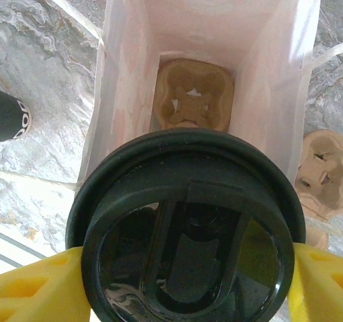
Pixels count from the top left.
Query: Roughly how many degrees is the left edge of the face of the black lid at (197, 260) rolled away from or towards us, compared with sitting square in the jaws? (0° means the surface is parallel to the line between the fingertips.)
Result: towards us by 2°
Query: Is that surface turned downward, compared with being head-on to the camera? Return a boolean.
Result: true
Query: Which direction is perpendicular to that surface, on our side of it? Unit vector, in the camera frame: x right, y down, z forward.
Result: x=-0.02, y=0.31, z=-0.95
